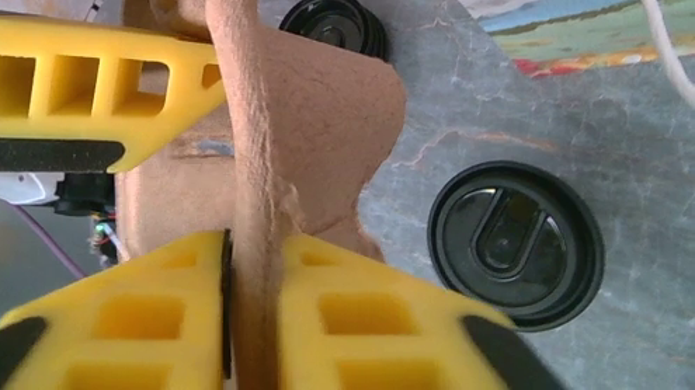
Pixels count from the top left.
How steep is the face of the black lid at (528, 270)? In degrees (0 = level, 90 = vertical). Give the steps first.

Normal (right, down, forward): x=-0.51, y=-0.02, z=-0.86
Up: x=-0.44, y=-0.04, z=-0.89
Result: 4 degrees

